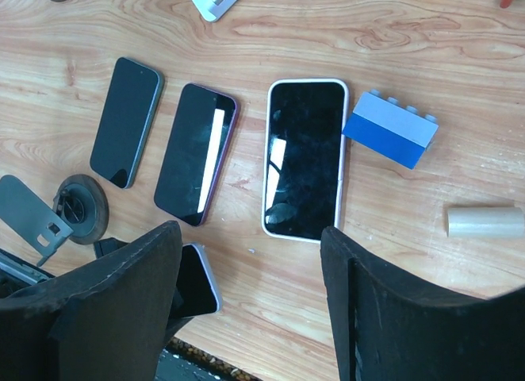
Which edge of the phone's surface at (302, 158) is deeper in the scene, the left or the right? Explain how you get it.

Normal (right, down, forward): x=-0.38, y=0.09, z=-0.92
Result: the left edge

